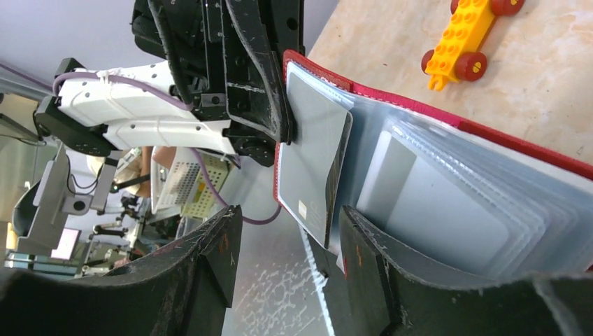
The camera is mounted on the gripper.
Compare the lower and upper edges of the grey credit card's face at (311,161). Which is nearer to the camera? the upper edge
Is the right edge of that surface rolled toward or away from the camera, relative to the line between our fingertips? toward the camera
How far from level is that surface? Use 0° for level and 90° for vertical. 30 degrees
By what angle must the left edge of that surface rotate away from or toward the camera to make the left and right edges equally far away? turn it 57 degrees toward the camera
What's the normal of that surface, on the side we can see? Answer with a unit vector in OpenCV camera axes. [-0.84, 0.24, -0.48]
